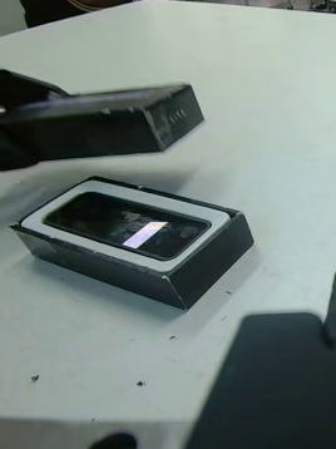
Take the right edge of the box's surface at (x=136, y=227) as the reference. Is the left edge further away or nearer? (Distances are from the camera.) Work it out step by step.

Normal (right, down, forward): x=-0.35, y=-0.76, z=-0.54
Result: further away

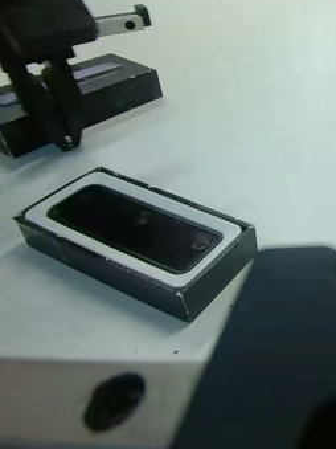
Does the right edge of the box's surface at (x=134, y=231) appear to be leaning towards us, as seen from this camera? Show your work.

Normal (right, down, forward): x=-0.21, y=-0.71, z=-0.67
Result: yes

